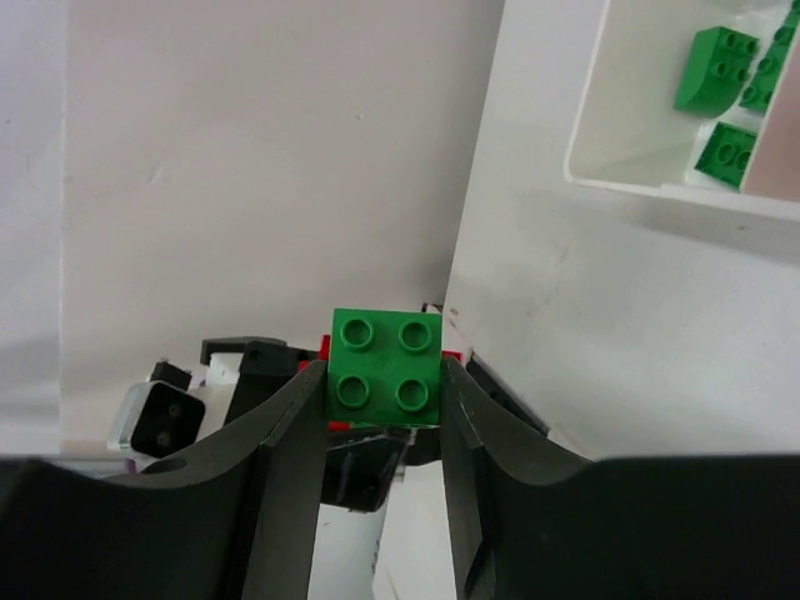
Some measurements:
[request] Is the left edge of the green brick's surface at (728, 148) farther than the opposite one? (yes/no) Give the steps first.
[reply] Normal (right, down, forward): [-0.92, -0.02, -0.39]
Result: yes
